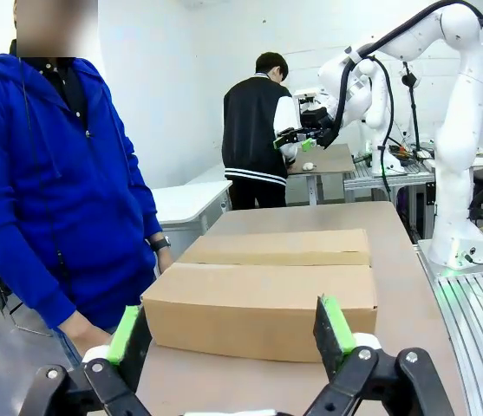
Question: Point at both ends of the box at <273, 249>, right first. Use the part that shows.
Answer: <369, 246> and <178, 250>

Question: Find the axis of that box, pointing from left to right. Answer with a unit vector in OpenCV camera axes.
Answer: [0.95, -0.06, -0.31]

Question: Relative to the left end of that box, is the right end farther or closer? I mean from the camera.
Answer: Closer.

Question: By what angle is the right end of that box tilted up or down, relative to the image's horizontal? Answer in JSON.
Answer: {"direction": "up", "degrees": 1}

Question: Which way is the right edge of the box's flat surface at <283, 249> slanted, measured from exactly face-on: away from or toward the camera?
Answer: Toward.

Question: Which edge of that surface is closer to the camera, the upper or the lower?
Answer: Lower.

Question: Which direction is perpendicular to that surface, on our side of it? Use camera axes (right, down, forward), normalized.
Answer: [-0.16, -0.95, -0.28]

